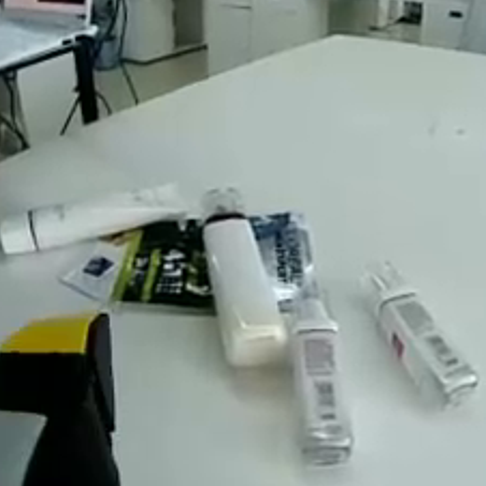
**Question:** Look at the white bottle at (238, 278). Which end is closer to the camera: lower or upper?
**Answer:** lower

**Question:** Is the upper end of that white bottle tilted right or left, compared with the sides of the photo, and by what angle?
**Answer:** 14° left

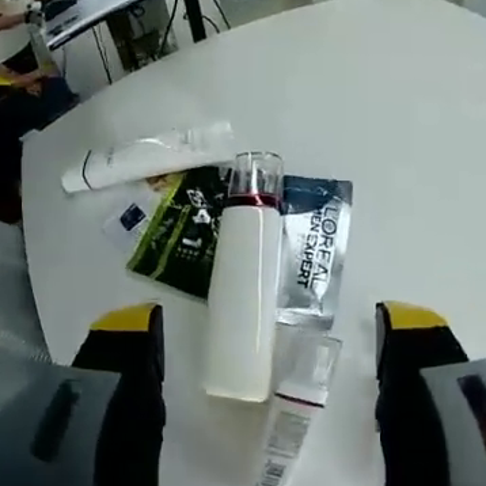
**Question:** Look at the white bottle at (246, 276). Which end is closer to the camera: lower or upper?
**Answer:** lower

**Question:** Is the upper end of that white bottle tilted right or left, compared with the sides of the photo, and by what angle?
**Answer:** 5° right

